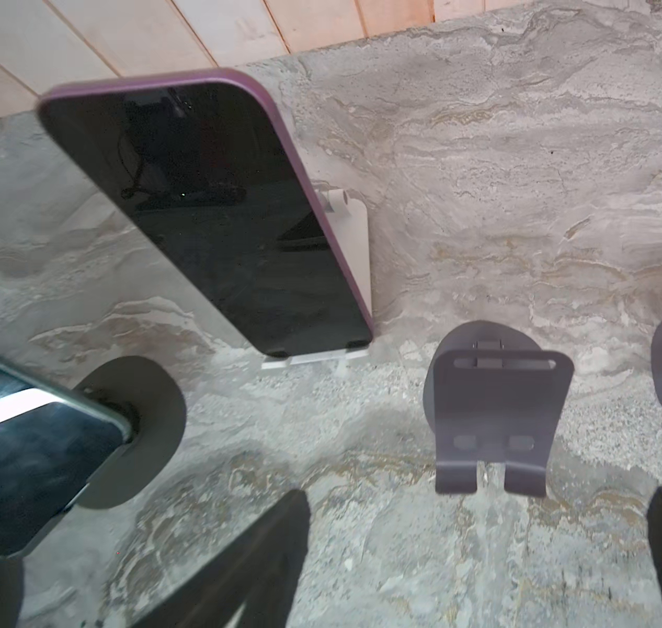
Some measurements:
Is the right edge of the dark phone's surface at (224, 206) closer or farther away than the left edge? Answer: Closer
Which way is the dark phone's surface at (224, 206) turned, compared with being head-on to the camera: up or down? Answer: Down
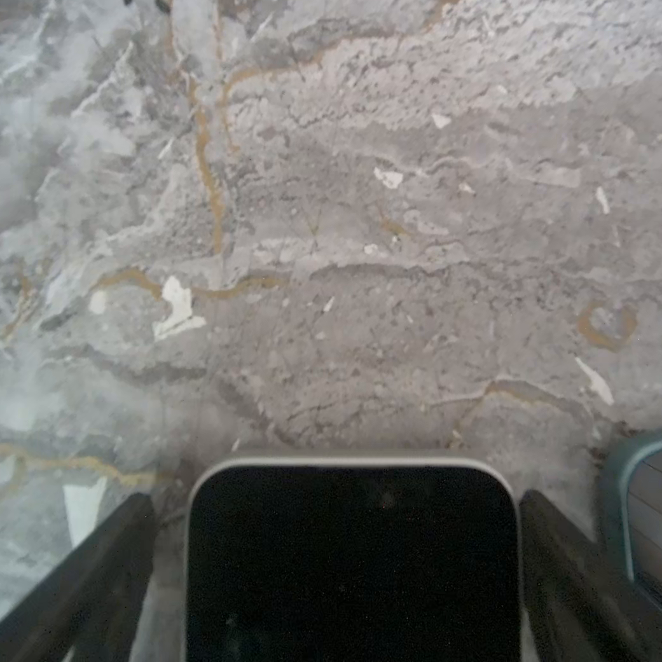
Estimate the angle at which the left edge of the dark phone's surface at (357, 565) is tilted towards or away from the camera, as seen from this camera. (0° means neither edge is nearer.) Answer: 3 deg towards the camera
